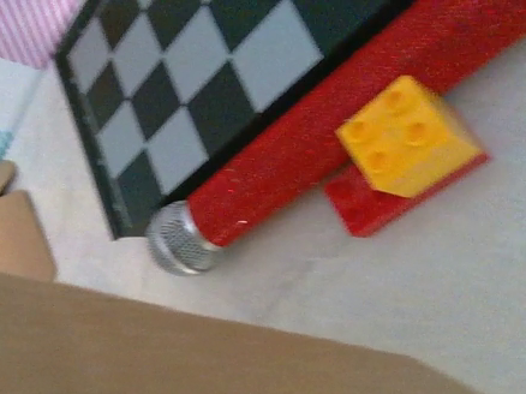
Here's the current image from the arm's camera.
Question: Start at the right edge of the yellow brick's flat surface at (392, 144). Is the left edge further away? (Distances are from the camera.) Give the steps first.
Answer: Normal (right, down, forward): x=-0.54, y=-0.04, z=-0.84
Result: yes

